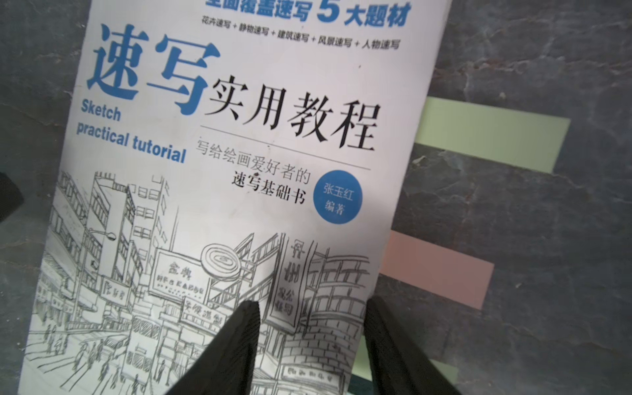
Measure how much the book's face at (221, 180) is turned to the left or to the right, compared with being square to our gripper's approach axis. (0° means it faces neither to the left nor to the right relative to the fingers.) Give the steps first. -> Normal (right, down, forward): [-0.14, 0.05, -0.99]
Fingers: [-0.01, -0.47, 0.88]
Result: to the left by 10 degrees
